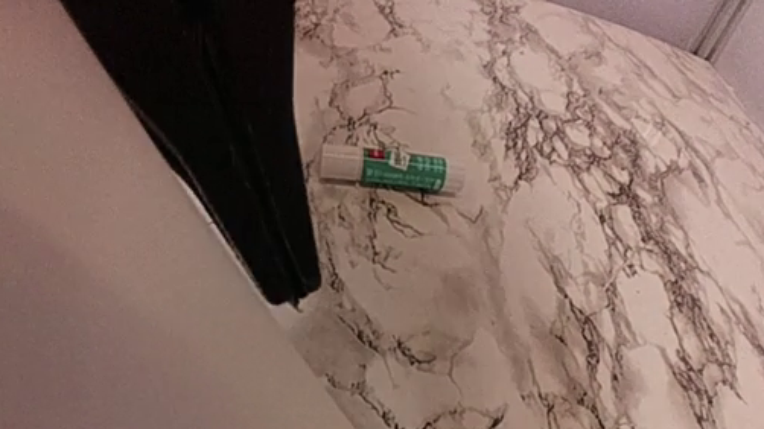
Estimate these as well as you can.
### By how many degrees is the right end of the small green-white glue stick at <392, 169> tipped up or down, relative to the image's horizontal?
6 degrees down

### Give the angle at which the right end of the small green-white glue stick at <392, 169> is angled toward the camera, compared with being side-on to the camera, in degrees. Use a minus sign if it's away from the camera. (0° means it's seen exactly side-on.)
-10

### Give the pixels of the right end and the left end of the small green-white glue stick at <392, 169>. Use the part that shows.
<464, 177> and <320, 163>

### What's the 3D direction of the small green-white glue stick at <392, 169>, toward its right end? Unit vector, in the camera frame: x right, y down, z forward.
x=0.98, y=0.08, z=0.17

